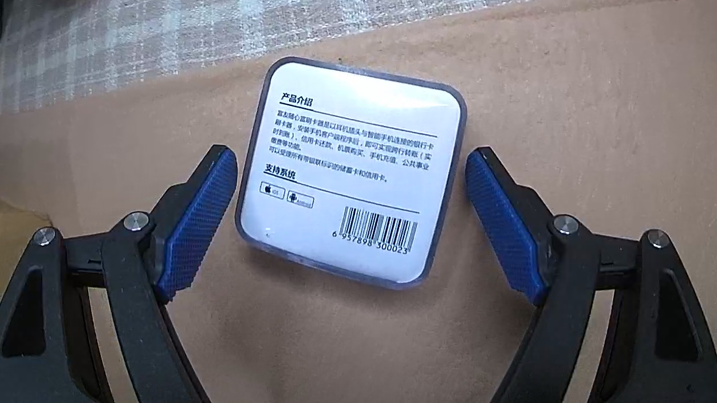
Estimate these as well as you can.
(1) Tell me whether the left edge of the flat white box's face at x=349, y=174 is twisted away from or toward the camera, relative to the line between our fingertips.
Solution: Away
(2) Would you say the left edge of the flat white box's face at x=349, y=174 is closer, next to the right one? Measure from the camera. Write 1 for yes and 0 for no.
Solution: 0
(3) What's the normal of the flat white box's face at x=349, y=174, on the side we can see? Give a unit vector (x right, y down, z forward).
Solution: [-0.18, 0.17, -0.97]
